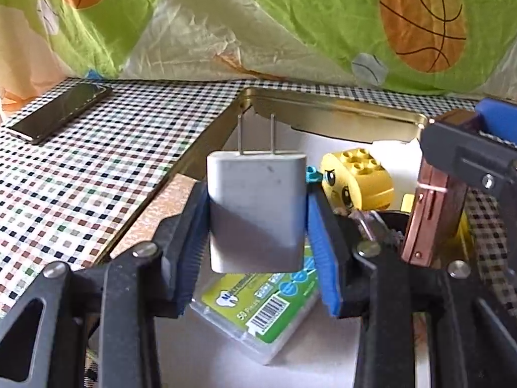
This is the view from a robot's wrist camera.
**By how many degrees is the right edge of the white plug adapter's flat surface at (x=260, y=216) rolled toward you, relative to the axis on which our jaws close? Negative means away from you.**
3

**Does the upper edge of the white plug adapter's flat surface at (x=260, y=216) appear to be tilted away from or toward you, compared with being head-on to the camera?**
Toward

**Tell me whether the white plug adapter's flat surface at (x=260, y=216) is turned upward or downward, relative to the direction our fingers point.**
Up

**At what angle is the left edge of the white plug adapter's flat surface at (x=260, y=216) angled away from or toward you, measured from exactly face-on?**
1 deg away

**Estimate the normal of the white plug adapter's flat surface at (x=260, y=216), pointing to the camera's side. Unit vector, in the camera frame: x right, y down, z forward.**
[-0.03, 0.28, -0.96]

